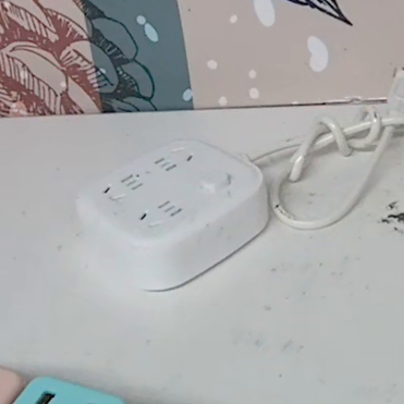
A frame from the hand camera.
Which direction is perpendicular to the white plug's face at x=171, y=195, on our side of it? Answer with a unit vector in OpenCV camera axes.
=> [-0.18, -0.83, -0.53]
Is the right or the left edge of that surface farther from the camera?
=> the left edge
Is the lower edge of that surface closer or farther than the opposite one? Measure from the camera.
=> closer
